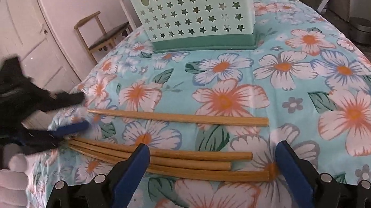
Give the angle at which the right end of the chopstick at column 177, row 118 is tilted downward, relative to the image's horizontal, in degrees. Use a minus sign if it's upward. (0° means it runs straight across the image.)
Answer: 4
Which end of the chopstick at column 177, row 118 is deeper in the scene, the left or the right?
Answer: Left.
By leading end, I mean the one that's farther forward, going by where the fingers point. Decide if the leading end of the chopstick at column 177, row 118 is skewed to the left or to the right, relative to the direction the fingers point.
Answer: Left.
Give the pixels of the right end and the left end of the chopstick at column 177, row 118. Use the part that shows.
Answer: column 268, row 122 and column 87, row 110
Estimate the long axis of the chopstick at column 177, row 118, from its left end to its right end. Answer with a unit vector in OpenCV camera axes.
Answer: x=0.89, y=0.02, z=-0.46
